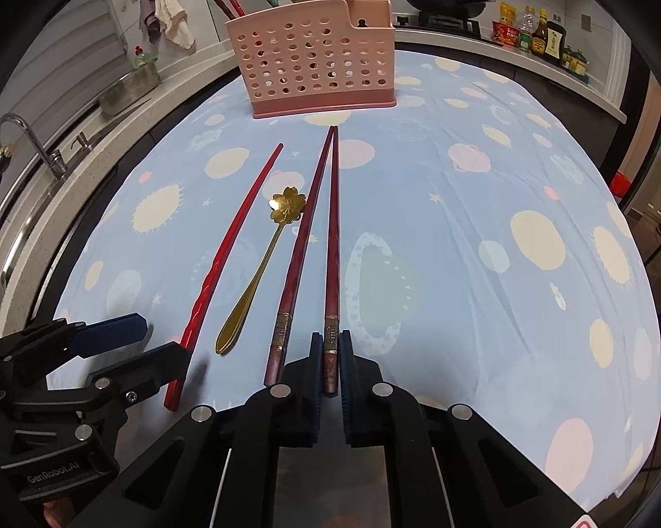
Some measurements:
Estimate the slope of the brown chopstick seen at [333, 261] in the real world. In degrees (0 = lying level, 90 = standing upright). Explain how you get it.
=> Ends: upper [336, 126]; lower [330, 397]
Axis, lower to upper (right, down, forward): x=0.02, y=-0.84, z=0.54
Up: x=-0.12, y=-0.53, z=-0.84
Result: 1 degree
